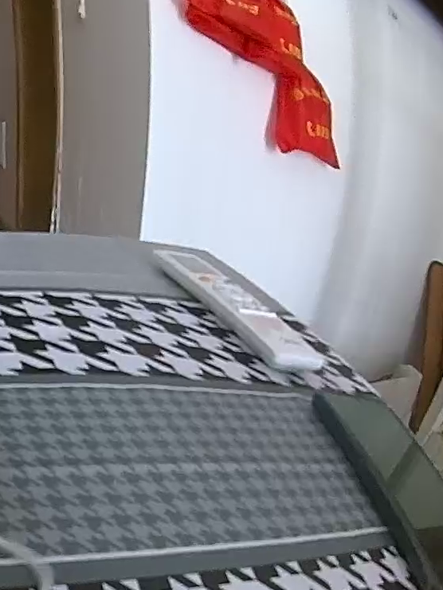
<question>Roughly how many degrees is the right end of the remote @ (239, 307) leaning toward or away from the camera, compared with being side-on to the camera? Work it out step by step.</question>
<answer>Ends: right (315, 376); left (157, 246)
Axis, left to right (right, down, forward): x=0.53, y=0.39, z=-0.76
Result: 49 degrees toward the camera</answer>
